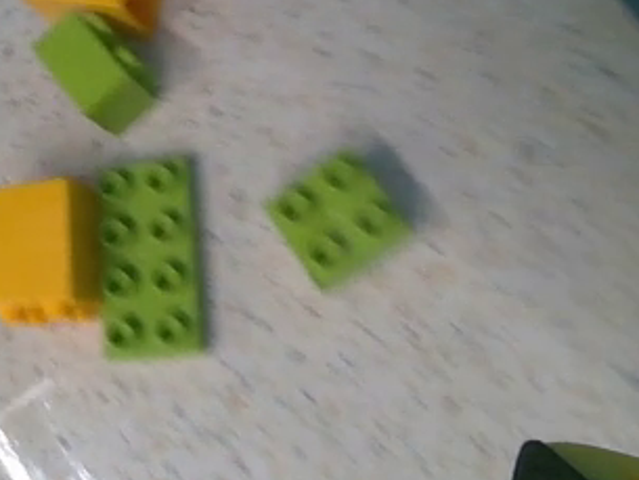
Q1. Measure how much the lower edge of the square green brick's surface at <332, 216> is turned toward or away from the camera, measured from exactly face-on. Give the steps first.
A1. Normal (right, down, forward): [-0.10, -0.15, -0.98]
Result: 10° toward

